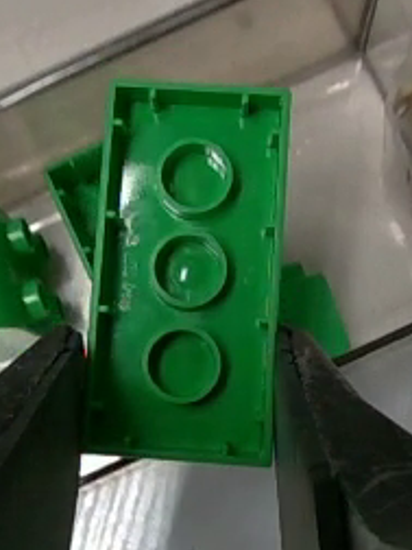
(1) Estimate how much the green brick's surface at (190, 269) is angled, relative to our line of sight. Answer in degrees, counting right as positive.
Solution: -1
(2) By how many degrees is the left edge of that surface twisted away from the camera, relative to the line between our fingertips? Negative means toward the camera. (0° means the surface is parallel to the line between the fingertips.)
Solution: -1
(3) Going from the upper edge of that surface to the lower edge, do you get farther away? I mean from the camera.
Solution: no
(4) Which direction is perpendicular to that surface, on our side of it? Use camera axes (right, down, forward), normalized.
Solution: (0.01, -0.16, -0.99)
